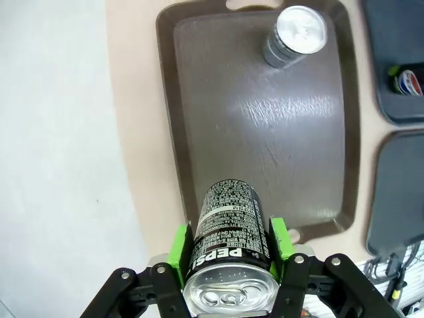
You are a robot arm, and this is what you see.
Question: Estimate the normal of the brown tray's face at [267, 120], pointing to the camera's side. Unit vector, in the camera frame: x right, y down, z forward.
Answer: x=-0.04, y=0.26, z=-0.97

